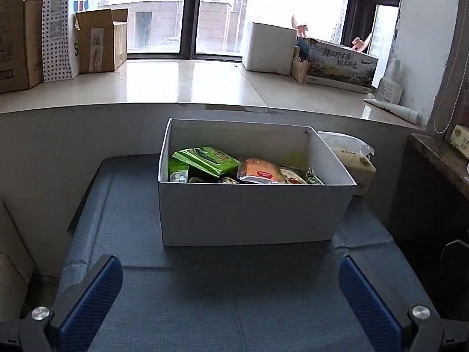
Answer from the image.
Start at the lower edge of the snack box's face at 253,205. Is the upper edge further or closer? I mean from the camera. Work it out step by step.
Normal (right, down, forward): (0.14, 0.57, -0.81)
Result: closer
